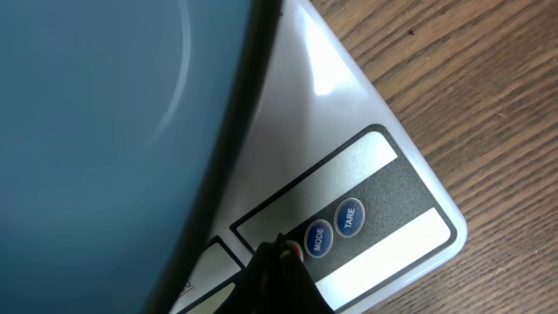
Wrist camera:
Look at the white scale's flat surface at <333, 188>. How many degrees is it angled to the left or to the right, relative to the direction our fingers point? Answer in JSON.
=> {"direction": "left", "degrees": 3}
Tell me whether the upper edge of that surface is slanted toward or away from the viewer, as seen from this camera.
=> Toward.
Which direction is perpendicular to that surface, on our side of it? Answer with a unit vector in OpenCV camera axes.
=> x=-0.06, y=0.18, z=-0.98
